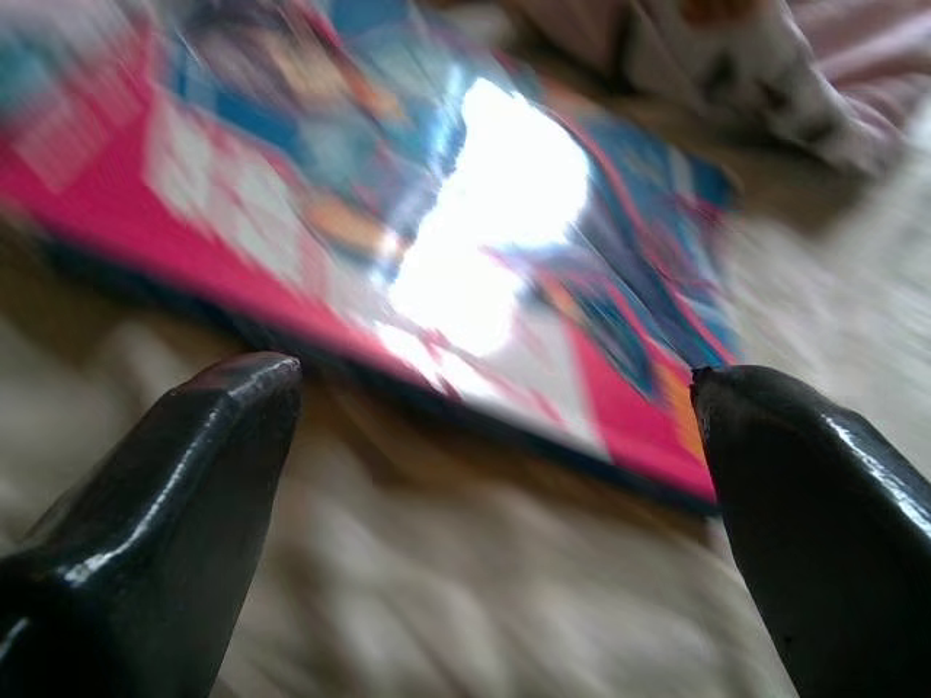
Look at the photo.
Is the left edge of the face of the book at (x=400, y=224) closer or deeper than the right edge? Closer.
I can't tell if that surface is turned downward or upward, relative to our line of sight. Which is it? Up.
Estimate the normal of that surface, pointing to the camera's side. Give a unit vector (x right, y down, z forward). (0.41, -0.43, -0.80)
